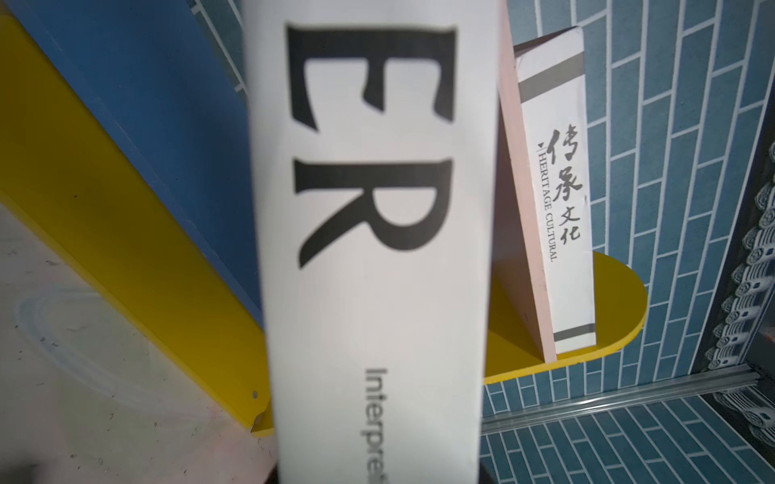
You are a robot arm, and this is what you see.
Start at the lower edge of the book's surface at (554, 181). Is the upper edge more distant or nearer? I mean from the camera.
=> nearer
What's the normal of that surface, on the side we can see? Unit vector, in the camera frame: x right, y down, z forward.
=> x=0.02, y=0.45, z=-0.89
